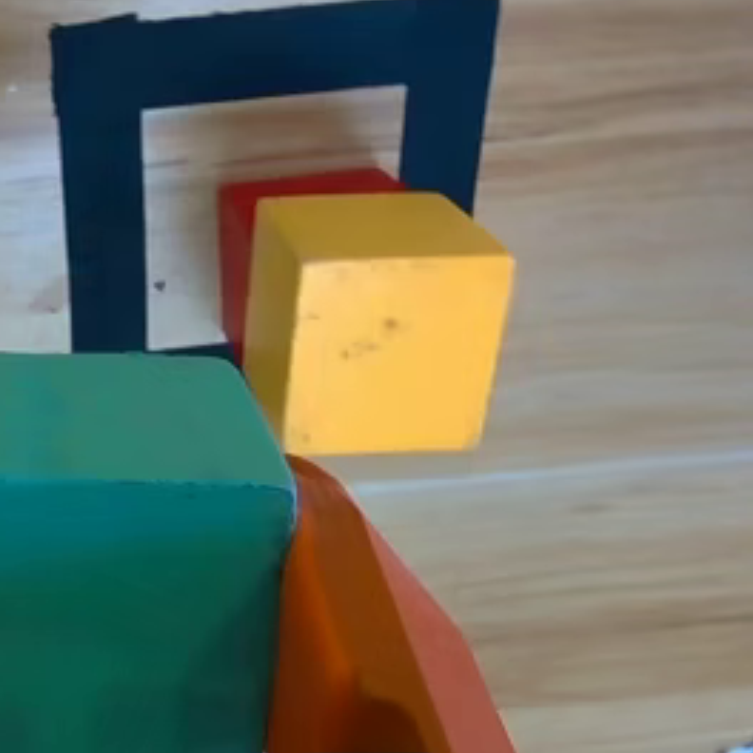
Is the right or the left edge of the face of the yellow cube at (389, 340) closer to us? left
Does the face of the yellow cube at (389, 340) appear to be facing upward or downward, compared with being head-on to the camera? down
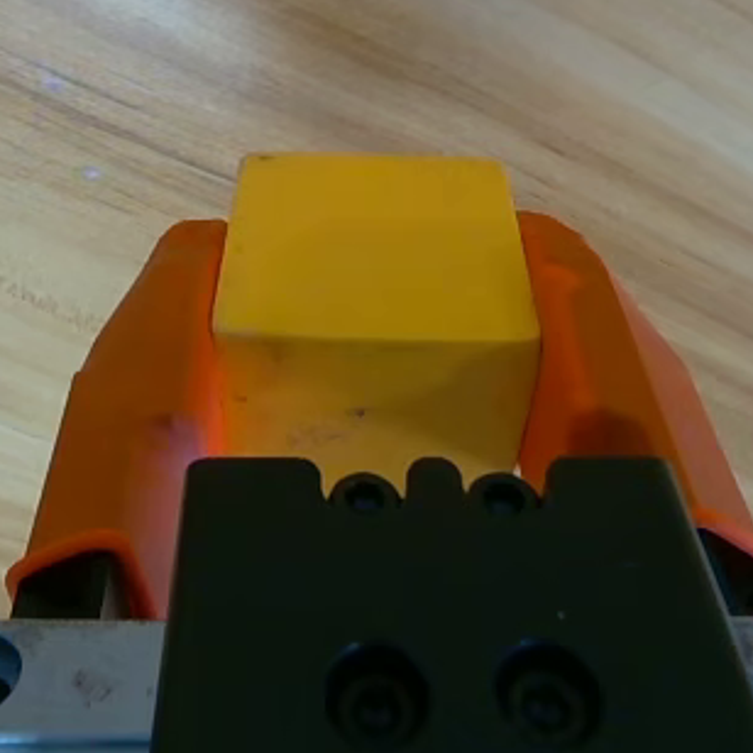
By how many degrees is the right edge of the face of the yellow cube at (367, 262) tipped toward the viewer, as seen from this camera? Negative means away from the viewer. 0
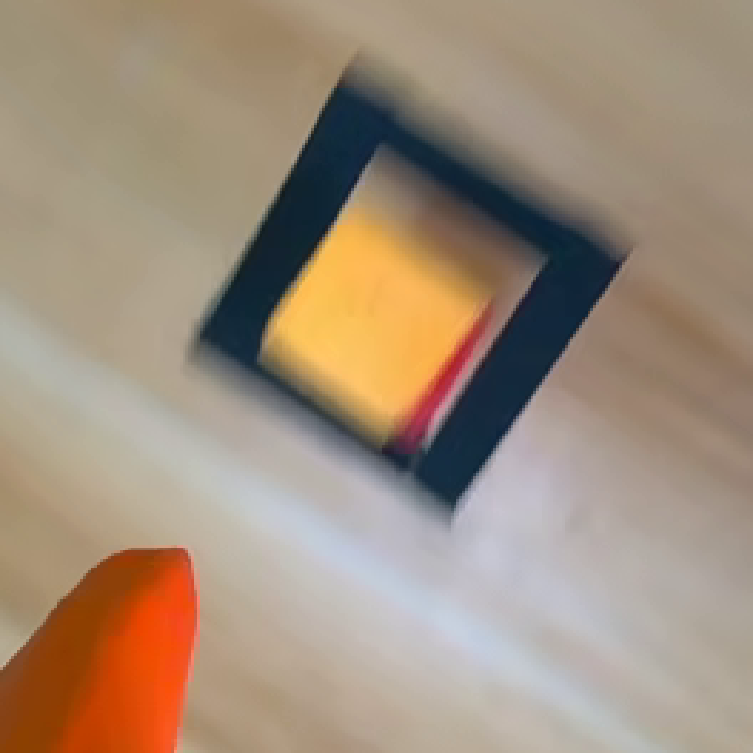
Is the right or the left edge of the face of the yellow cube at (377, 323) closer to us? right
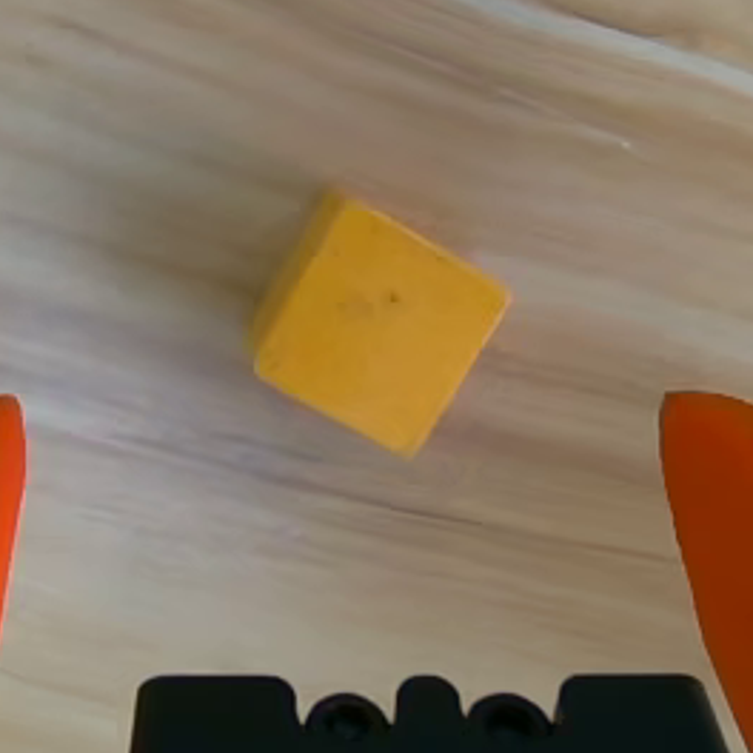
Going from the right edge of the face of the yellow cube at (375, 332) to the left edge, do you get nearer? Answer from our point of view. yes
